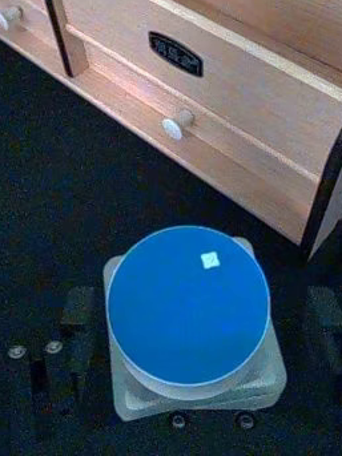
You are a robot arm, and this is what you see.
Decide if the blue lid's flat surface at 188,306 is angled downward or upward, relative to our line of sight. Up.
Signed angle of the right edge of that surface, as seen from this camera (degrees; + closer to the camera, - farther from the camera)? 5
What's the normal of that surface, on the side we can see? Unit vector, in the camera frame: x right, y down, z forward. (-0.11, -0.47, -0.88)
